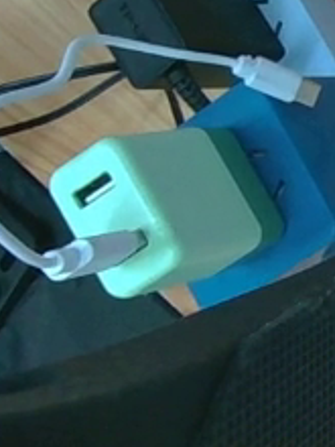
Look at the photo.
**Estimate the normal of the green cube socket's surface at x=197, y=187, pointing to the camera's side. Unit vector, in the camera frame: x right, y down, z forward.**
x=0.58, y=-0.50, z=-0.65

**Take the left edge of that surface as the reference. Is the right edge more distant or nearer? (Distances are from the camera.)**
More distant

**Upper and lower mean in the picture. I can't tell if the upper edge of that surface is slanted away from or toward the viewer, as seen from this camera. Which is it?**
Away from the viewer

